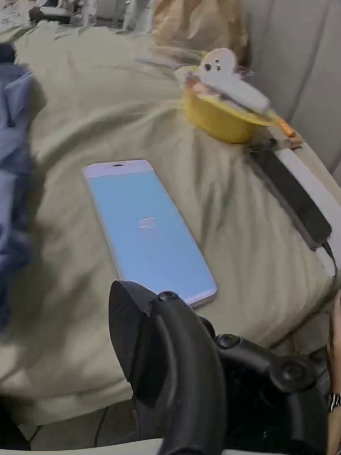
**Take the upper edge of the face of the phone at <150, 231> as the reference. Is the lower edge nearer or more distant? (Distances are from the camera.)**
Nearer

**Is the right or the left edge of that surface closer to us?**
The left edge

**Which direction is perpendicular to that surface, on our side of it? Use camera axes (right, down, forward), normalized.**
[0.38, -0.58, -0.72]

